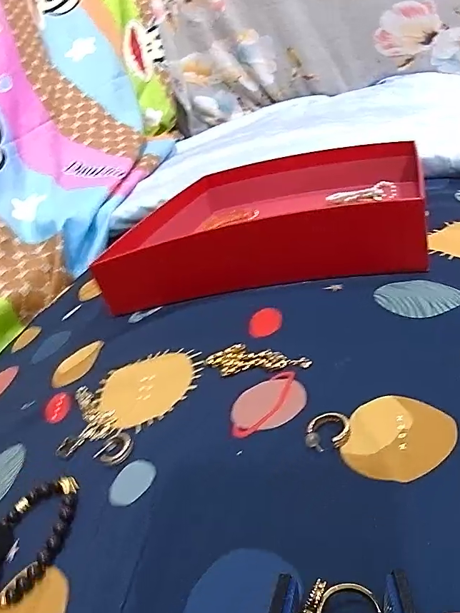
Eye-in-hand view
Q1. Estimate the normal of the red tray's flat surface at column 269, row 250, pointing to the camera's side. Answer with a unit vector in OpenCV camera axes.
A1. [-0.29, 0.54, -0.79]

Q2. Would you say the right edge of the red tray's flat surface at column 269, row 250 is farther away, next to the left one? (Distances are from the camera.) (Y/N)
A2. N

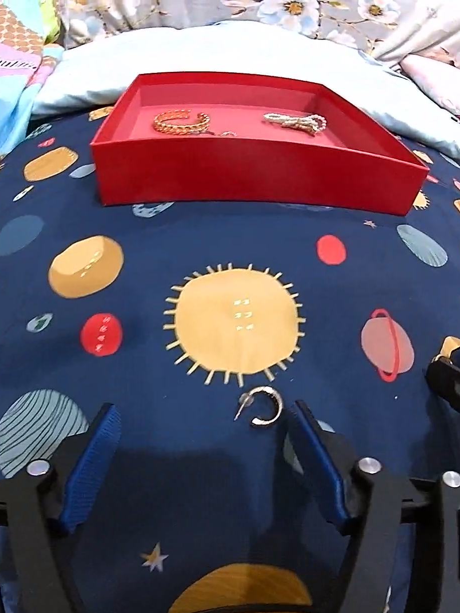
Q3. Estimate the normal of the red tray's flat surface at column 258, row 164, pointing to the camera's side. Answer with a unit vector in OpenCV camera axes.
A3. [0.10, 0.83, -0.55]

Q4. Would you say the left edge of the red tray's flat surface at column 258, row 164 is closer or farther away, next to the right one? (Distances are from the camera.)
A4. Closer

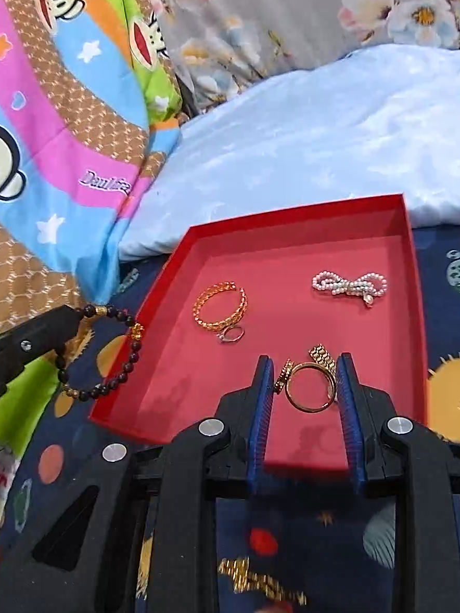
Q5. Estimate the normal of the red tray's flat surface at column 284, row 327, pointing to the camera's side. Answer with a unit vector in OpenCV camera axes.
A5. [-0.42, -0.63, -0.65]

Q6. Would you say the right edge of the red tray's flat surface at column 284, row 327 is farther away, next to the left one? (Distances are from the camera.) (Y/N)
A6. N

